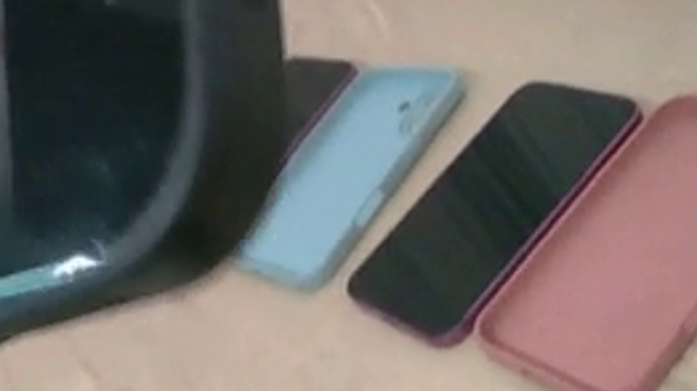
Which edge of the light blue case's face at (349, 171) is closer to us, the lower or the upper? The lower edge
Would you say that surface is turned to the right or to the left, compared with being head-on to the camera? To the left
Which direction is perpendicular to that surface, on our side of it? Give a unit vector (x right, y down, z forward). (-0.45, -0.67, -0.59)
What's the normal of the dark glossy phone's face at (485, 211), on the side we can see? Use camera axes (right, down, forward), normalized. (-0.46, -0.65, -0.60)
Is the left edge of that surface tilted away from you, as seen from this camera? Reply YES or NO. YES
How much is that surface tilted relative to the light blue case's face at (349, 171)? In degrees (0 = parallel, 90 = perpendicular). 1°
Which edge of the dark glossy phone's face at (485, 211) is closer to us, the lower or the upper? The lower edge
